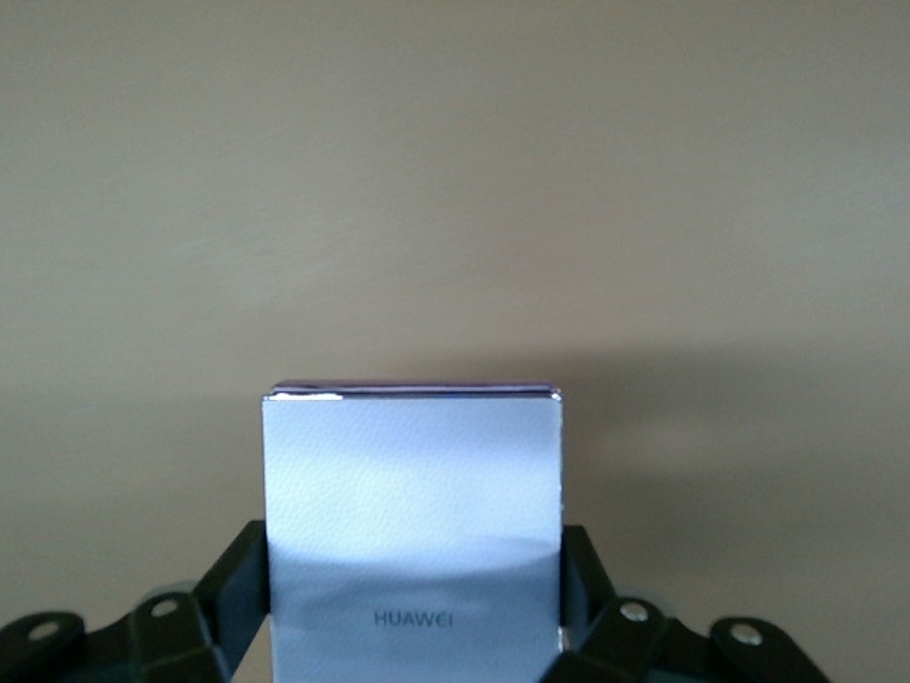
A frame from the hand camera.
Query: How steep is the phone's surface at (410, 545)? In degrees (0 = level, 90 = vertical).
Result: 2 deg.
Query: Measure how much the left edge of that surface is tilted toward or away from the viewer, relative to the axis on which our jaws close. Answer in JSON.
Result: {"direction": "away", "degrees": 1}
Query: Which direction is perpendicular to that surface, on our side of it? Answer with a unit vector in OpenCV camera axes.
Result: (-0.02, 0.04, -1.00)
